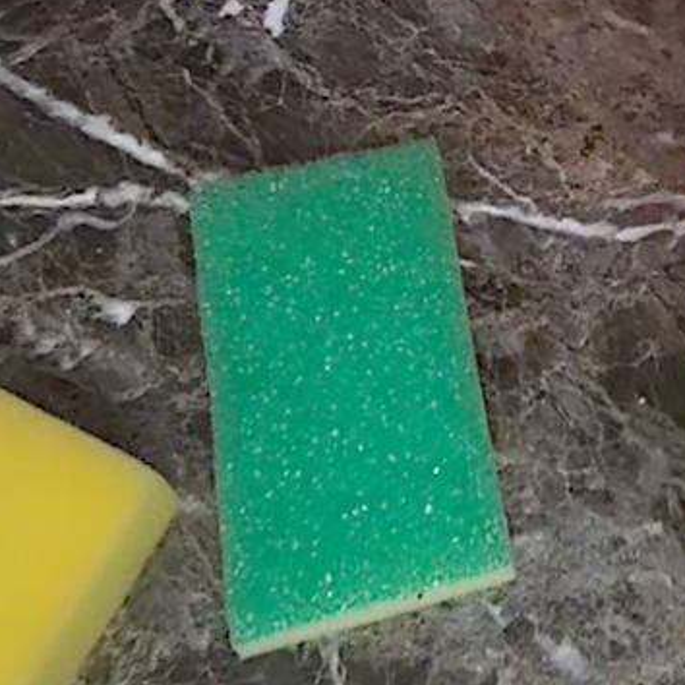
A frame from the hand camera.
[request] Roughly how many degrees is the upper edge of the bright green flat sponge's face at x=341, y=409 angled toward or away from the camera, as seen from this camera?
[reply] 15° away from the camera.
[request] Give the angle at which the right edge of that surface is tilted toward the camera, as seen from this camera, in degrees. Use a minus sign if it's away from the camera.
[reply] 5
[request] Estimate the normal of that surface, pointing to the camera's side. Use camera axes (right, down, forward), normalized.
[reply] [-0.08, -0.30, -0.95]
